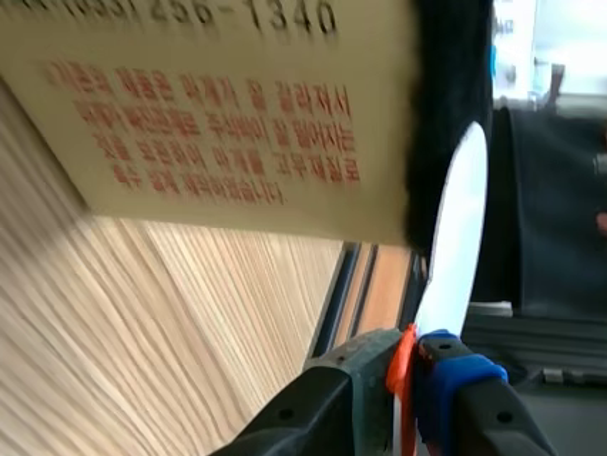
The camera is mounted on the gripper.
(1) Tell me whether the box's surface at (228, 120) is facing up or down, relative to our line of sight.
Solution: Down.
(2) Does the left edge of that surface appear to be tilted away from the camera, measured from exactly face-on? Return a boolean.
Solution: True
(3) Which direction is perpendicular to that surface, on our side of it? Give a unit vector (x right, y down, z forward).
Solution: x=-0.28, y=0.69, z=-0.66
